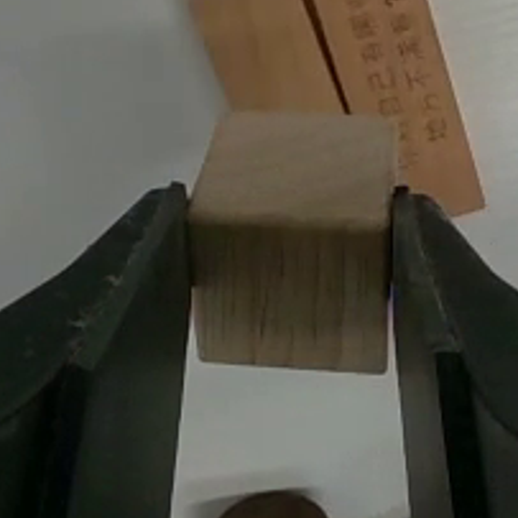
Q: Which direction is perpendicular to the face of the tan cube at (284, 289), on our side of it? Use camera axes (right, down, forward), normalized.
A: [-0.13, 0.59, -0.80]
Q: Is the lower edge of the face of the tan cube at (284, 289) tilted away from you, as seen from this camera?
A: yep
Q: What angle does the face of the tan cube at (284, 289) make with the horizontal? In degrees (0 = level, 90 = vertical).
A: 8°
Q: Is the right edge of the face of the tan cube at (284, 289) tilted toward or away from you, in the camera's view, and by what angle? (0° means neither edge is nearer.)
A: 8° toward
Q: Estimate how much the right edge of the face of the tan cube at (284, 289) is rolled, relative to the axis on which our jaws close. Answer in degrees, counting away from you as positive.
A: -4
